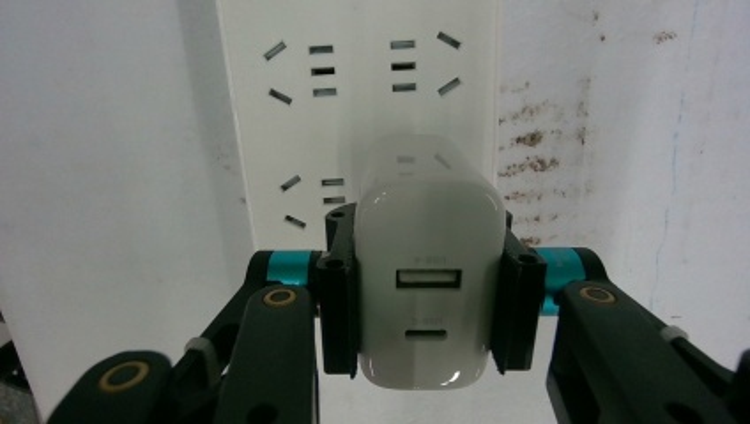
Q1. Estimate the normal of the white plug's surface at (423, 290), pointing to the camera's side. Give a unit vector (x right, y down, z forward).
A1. [-0.01, 0.29, -0.96]

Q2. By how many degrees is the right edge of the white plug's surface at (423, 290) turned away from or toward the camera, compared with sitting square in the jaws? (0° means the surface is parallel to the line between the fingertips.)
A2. Toward by 1 degree.

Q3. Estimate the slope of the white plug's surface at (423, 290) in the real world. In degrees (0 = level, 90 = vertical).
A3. 1 degree.

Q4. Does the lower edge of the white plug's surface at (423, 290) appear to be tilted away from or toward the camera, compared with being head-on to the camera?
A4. Away.

